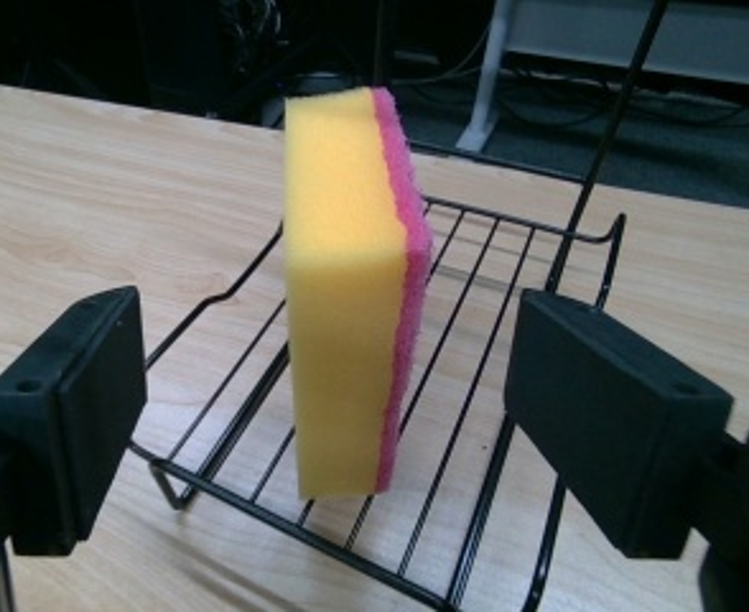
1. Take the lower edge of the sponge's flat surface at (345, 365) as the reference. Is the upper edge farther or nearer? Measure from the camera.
nearer
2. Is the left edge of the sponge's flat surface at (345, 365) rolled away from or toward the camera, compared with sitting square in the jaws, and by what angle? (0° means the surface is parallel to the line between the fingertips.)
0 degrees
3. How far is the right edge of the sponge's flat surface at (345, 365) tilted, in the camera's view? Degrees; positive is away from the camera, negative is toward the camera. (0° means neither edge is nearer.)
7
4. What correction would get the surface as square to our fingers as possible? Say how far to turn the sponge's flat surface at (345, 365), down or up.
turn it 28 degrees up
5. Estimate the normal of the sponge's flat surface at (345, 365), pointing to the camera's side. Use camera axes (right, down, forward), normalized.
(0.11, 0.71, -0.69)
